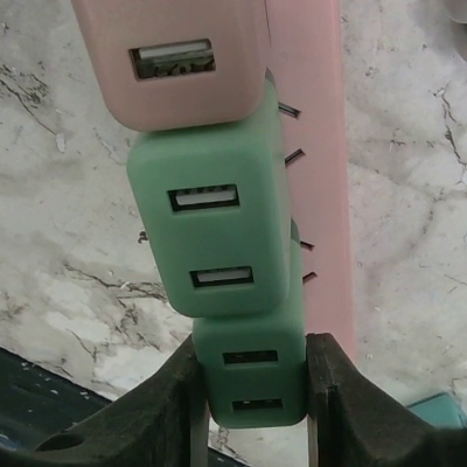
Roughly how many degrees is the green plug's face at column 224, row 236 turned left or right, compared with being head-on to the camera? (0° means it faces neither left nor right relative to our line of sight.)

Left by 6 deg.

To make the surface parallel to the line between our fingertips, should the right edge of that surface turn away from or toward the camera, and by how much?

0 deg.

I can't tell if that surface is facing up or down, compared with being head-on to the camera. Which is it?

Down.

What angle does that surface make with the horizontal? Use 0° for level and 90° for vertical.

1 deg.

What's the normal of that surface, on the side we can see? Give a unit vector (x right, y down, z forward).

[-0.07, 0.55, -0.83]

